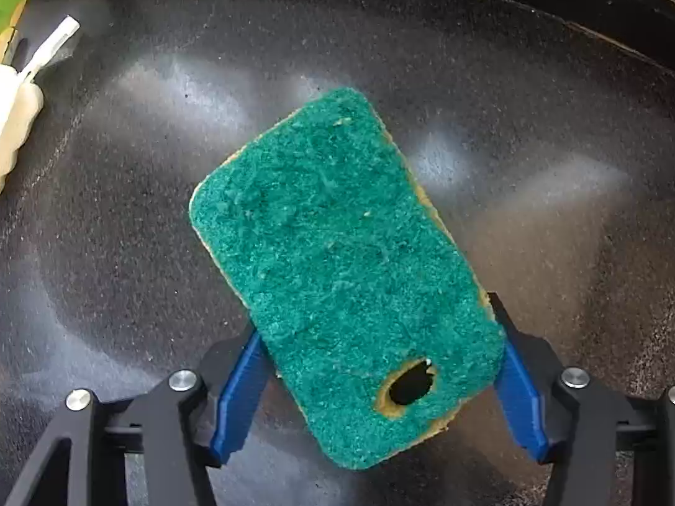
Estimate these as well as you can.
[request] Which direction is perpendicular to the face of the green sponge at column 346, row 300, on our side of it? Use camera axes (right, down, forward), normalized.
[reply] x=-0.11, y=0.01, z=-0.99
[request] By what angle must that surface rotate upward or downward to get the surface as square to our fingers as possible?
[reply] Turn it down by 21°
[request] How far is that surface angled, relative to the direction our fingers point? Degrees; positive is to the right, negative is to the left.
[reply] 0
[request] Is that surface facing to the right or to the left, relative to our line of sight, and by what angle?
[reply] Left by 5°
